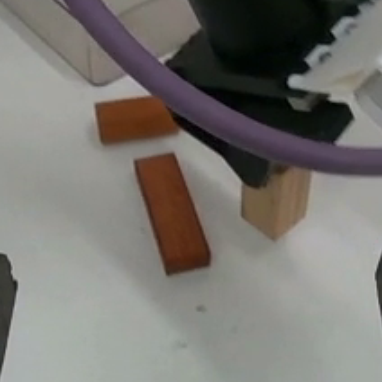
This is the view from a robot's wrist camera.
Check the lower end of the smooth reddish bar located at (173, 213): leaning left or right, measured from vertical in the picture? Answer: right
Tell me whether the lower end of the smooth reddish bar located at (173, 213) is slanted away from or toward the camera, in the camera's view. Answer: toward
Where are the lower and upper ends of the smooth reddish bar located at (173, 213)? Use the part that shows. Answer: (192, 271) and (154, 155)
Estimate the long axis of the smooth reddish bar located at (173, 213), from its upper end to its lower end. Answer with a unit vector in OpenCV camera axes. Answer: (0.27, 0.76, -0.60)
